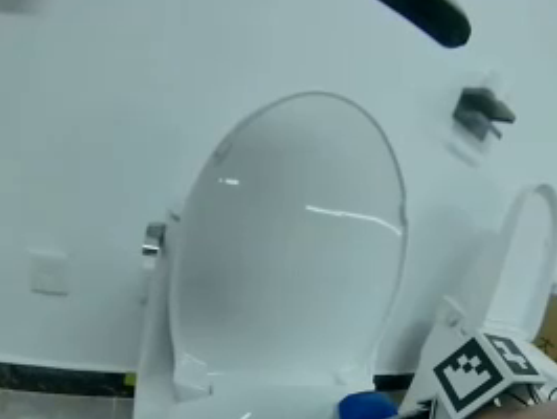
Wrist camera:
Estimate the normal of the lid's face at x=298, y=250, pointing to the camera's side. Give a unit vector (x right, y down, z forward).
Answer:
(0.31, 0.02, -0.95)
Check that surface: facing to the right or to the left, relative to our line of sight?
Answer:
Right.
